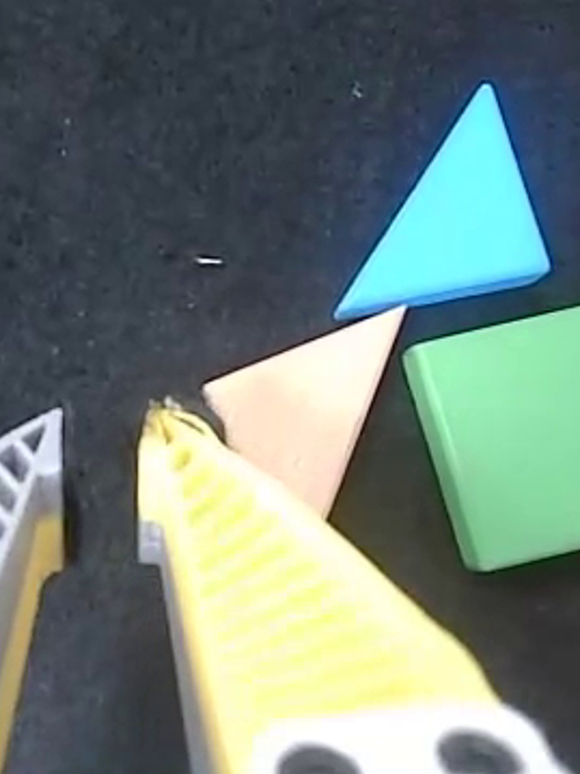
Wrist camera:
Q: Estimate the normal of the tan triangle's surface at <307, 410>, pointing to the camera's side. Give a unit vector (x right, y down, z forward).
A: [0.07, -0.14, -0.99]
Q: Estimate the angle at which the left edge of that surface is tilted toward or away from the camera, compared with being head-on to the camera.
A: toward the camera by 5 degrees
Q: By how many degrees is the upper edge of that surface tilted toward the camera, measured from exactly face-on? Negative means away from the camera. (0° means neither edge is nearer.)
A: -7
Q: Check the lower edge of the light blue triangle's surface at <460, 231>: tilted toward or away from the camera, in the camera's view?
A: toward the camera
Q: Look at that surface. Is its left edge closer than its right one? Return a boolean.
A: true
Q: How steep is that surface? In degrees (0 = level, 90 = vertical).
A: 3 degrees
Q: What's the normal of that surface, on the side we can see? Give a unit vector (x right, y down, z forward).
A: [0.09, -0.15, -0.98]
